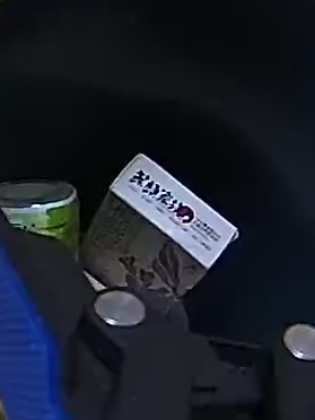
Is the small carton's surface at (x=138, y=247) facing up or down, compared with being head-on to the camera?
down
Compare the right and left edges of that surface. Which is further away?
the left edge
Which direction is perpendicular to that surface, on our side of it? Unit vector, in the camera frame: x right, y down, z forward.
x=-0.53, y=0.63, z=-0.57
